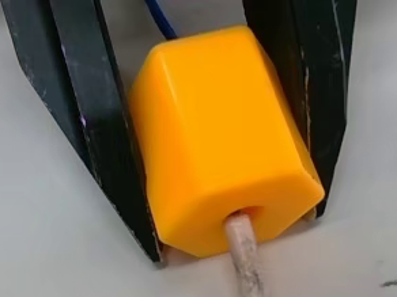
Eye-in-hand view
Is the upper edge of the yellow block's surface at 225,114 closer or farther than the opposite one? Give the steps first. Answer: Normal (right, down, forward): [0.03, -0.53, -0.84]
Result: farther
